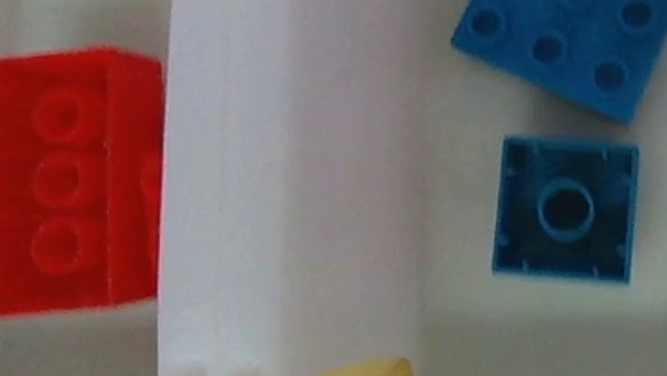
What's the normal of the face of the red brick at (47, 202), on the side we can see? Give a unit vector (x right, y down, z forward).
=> (-0.39, 0.03, -0.92)
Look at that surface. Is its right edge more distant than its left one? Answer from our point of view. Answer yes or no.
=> no
